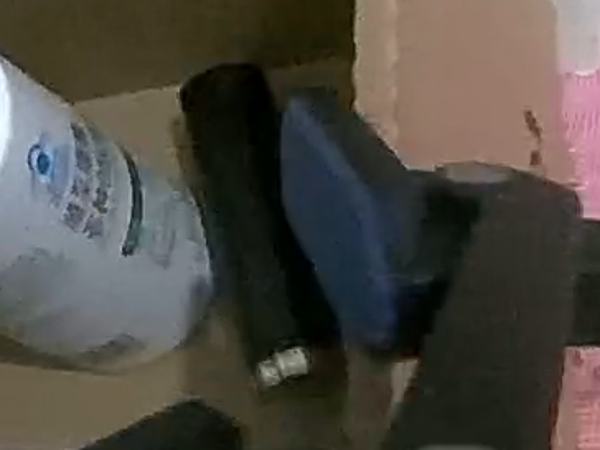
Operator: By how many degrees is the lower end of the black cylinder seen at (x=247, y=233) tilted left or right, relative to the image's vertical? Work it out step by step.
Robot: Ends: lower (x=290, y=396); upper (x=204, y=69)
Result: 15° right
